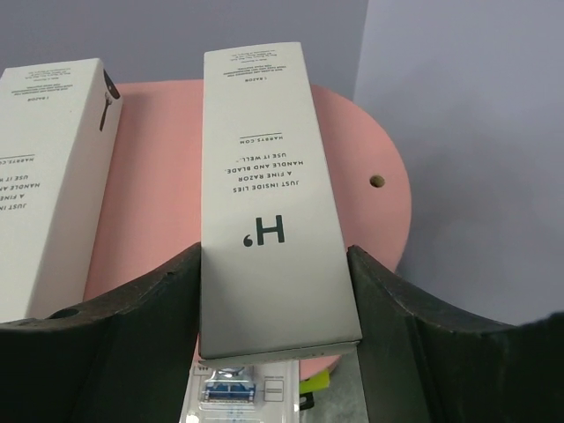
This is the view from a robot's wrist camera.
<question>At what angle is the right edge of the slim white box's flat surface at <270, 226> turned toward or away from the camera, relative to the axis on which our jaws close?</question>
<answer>1 degree toward the camera</answer>
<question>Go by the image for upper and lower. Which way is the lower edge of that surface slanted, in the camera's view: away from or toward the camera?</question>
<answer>toward the camera</answer>
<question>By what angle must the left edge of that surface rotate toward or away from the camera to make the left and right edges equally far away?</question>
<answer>turn it 5 degrees toward the camera</answer>
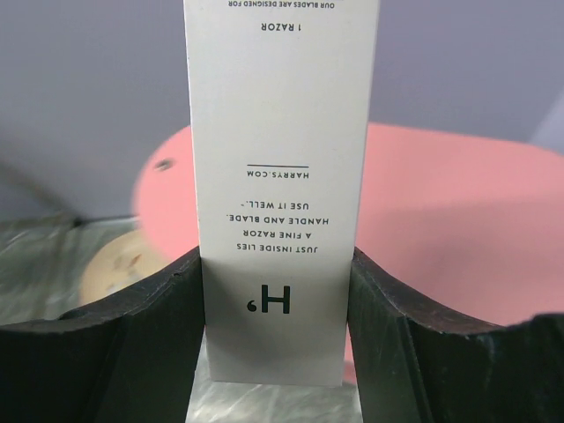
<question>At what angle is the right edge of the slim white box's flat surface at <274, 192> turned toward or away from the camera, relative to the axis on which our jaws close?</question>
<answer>2 degrees toward the camera</answer>
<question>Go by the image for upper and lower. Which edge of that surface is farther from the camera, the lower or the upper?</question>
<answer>the lower edge</answer>
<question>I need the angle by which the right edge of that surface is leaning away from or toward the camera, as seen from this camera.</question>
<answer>5 degrees toward the camera</answer>
